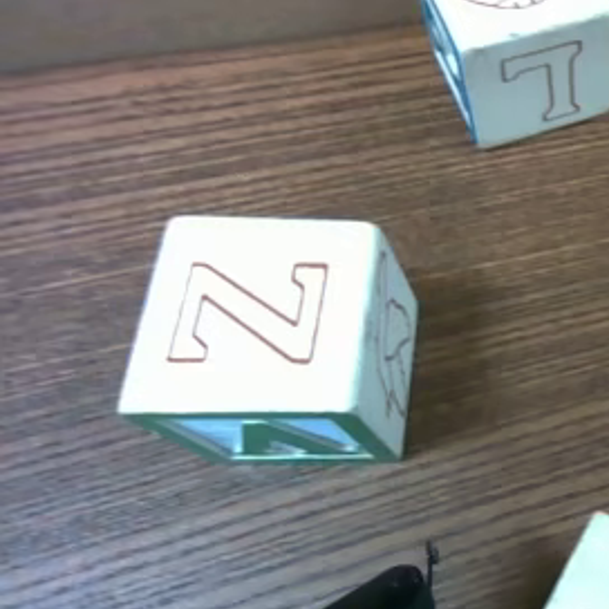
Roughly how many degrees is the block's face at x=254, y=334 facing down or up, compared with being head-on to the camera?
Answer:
up by 25°
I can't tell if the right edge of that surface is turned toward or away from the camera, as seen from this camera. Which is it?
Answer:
toward the camera
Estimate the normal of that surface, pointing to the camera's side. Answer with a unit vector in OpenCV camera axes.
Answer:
[-0.34, -0.42, -0.84]
